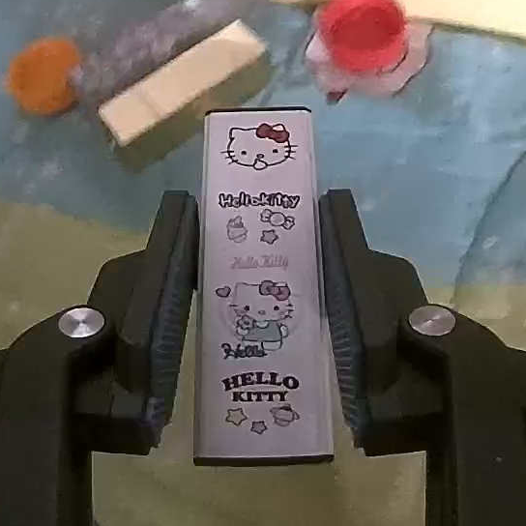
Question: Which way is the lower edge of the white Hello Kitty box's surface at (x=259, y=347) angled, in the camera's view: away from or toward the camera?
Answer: toward

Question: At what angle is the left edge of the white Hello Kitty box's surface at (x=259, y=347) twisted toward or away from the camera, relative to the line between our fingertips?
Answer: 2° away

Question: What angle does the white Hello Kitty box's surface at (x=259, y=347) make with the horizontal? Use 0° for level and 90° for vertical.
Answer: 6°

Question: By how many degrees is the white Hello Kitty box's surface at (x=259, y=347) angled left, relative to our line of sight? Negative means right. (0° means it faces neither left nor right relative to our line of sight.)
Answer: 2

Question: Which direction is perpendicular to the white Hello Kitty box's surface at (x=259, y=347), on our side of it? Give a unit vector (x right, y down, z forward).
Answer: (-0.03, -0.34, -0.94)

